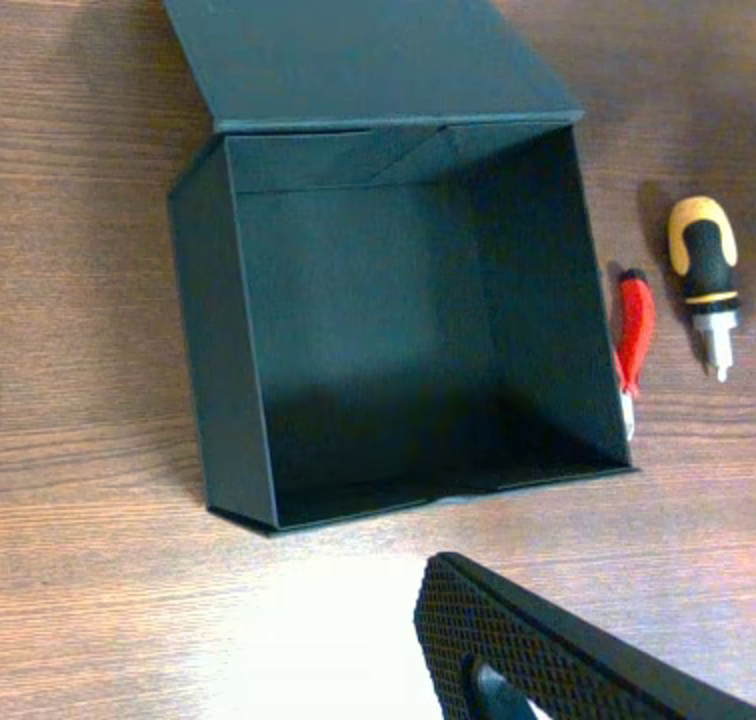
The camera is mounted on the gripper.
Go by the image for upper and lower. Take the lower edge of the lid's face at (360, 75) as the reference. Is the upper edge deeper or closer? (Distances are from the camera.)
deeper
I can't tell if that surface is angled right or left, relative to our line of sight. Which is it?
right
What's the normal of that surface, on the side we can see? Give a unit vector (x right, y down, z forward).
(0.42, -0.52, -0.74)
